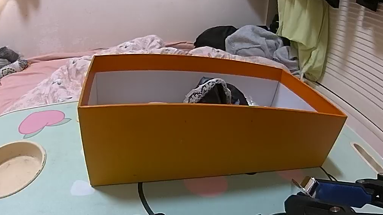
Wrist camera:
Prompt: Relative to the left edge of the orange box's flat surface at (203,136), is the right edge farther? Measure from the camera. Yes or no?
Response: yes

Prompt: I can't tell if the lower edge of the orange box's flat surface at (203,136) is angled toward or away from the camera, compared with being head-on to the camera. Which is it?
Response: away

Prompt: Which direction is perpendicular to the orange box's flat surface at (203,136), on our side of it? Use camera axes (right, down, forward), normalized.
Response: [0.27, 0.49, -0.83]

